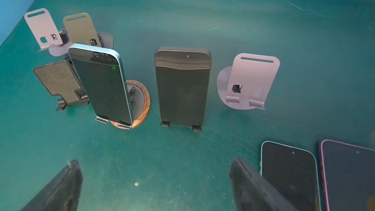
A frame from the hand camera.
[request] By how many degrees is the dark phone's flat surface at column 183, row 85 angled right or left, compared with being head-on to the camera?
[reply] Left by 5 deg
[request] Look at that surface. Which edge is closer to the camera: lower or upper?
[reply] Upper
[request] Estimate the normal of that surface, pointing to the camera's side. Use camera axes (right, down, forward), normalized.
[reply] x=-0.05, y=0.78, z=-0.62
